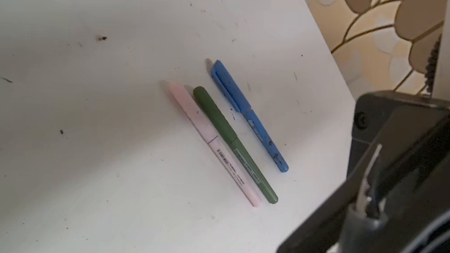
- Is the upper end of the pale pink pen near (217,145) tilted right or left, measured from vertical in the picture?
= left
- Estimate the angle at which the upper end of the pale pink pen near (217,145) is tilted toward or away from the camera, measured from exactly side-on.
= 0 degrees
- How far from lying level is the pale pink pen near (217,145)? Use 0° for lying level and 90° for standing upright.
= 2 degrees
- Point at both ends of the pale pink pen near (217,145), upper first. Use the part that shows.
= (169,78) and (259,204)
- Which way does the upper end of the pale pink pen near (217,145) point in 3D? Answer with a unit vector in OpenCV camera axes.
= x=-0.59, y=-0.80, z=0.03
